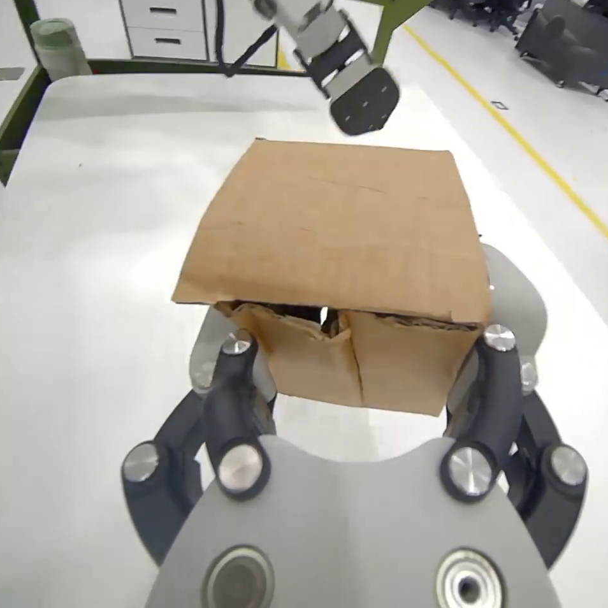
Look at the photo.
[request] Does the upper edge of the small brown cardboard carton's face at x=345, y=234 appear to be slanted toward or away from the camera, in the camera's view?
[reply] Away from the camera.
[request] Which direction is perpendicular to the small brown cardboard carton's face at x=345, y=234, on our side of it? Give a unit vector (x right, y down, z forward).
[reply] [-0.15, -0.50, -0.85]
